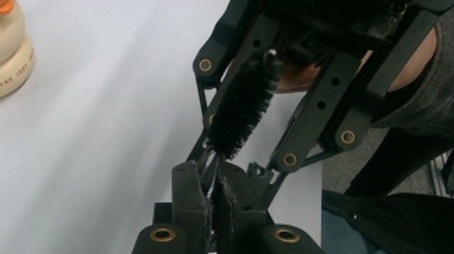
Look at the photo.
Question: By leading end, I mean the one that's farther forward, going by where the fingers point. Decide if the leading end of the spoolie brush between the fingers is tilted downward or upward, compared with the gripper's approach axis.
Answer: down

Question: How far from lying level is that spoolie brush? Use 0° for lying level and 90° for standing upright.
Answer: 72°

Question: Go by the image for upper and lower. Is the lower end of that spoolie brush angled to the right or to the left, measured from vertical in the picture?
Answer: left

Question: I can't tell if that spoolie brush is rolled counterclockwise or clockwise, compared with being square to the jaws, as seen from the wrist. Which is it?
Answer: CW

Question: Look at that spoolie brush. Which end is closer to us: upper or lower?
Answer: upper

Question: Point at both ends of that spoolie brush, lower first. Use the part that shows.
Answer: (217, 153) and (273, 50)

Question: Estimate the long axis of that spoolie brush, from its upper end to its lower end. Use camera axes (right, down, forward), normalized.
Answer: [-0.40, 0.76, 0.51]

